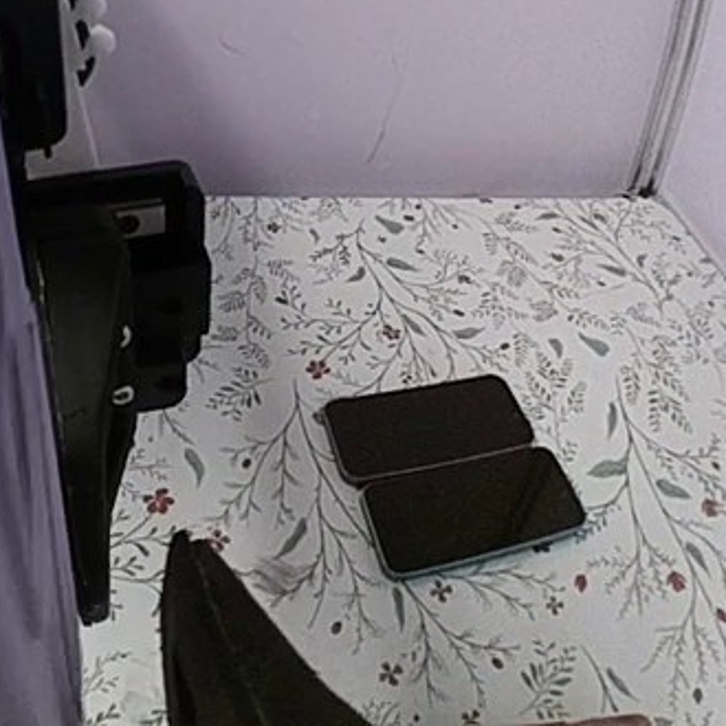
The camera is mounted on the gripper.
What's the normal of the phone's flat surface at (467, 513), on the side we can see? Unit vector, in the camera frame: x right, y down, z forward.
(0.17, -0.70, -0.69)

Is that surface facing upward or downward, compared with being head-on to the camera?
Upward.

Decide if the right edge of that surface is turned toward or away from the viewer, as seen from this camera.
Away from the viewer.

